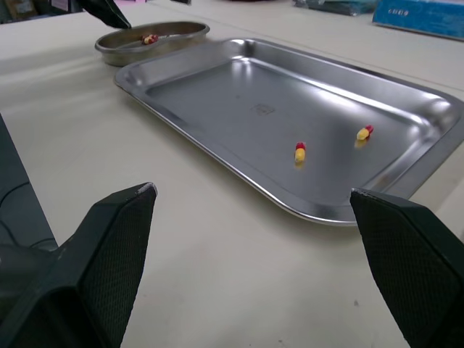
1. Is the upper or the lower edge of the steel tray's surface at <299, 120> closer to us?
lower
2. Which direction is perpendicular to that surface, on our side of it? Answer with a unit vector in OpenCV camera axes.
x=-0.04, y=-0.76, z=-0.65
